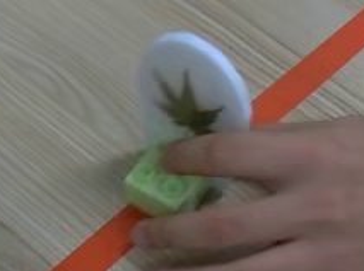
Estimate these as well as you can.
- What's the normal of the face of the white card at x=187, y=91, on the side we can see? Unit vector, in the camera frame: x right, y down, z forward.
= (-0.40, 0.66, -0.64)
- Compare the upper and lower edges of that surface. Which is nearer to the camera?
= upper
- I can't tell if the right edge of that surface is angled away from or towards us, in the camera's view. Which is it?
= towards
